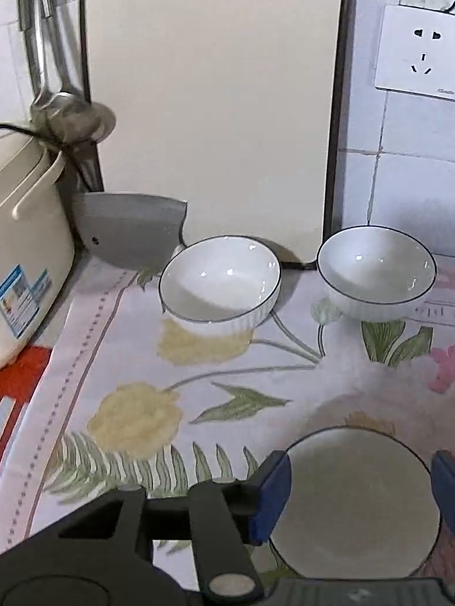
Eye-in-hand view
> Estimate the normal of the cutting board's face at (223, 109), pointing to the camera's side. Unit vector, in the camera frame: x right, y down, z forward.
x=-0.27, y=0.61, z=-0.75
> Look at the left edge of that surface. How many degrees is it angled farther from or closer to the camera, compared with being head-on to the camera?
Farther by 19°.
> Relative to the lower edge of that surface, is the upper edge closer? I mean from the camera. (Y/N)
Y
